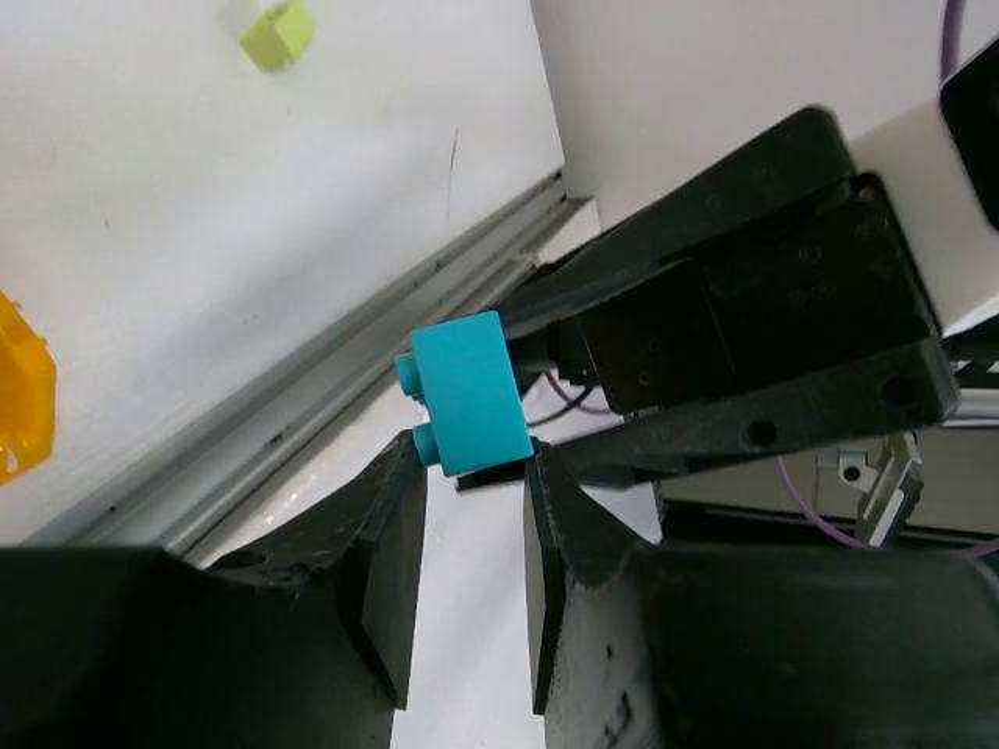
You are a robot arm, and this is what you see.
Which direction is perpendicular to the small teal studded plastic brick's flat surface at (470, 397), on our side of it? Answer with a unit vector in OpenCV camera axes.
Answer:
[0.04, -0.13, -0.99]
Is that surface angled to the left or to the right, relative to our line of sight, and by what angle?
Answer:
0 degrees
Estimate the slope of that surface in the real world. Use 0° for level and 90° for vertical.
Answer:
57 degrees
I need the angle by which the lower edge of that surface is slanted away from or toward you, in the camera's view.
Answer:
5 degrees toward me
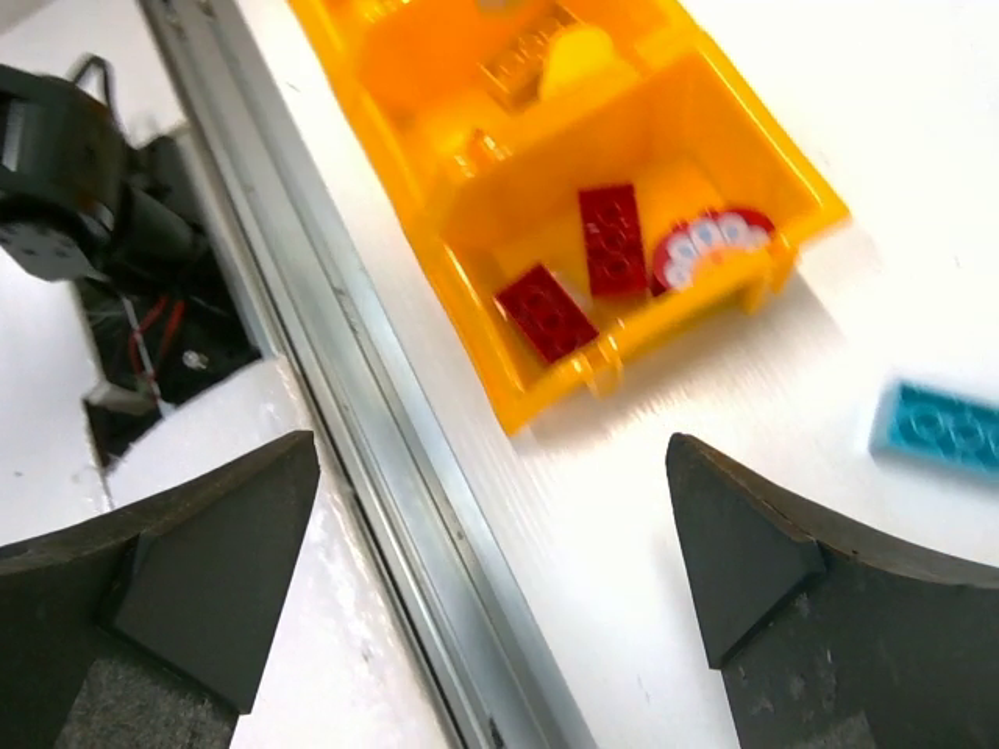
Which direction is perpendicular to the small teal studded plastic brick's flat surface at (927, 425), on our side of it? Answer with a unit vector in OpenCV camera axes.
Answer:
[-0.26, -0.27, -0.93]
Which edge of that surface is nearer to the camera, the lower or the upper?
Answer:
the lower edge
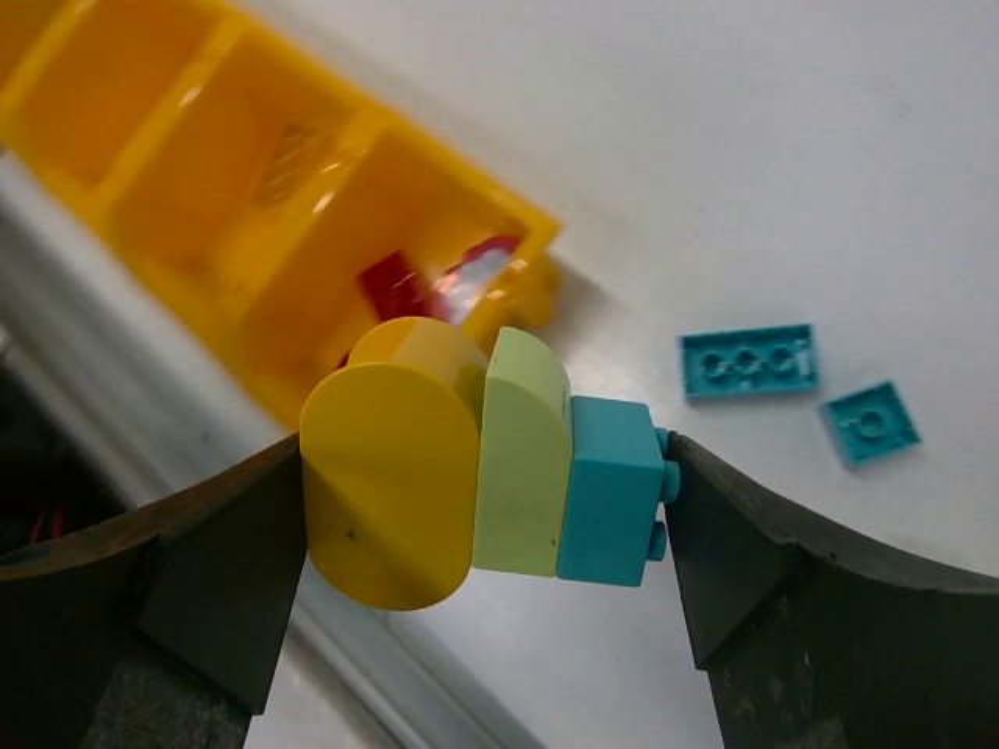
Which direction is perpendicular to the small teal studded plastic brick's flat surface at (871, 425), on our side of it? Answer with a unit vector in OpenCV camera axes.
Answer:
[-0.32, -0.15, -0.94]
